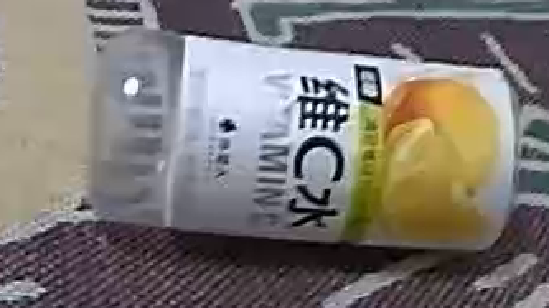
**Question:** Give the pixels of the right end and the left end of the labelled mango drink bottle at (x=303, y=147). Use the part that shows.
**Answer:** (x=515, y=170) and (x=92, y=114)

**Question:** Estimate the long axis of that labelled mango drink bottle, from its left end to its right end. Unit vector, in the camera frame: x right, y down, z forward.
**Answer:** [0.98, 0.13, 0.12]

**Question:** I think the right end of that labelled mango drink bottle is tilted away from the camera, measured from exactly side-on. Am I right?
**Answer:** Yes.

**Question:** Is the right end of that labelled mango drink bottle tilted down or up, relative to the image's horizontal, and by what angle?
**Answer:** Down by 8°.

